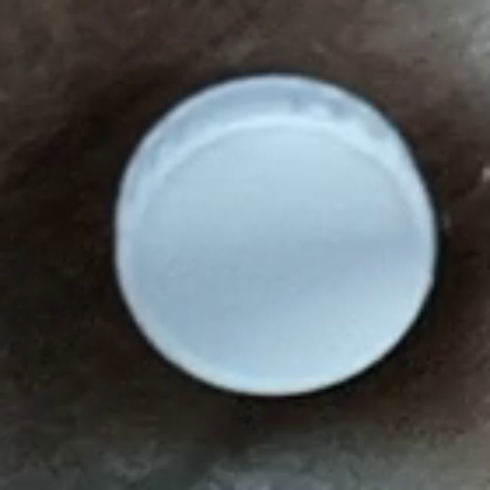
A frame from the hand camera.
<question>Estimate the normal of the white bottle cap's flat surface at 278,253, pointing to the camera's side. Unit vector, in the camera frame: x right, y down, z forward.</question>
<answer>x=0.00, y=0.28, z=-0.96</answer>
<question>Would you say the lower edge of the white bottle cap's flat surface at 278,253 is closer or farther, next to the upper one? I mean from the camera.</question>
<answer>farther</answer>
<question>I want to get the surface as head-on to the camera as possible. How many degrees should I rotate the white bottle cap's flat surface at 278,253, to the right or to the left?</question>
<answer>turn it 1 degree left</answer>
